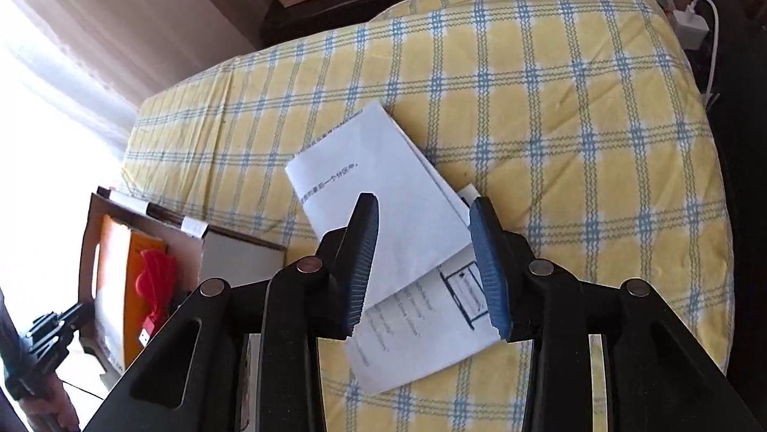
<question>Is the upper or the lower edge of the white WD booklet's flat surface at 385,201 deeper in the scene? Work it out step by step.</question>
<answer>Normal (right, down, forward): [-0.39, -0.21, -0.90]
Result: The upper edge.</answer>
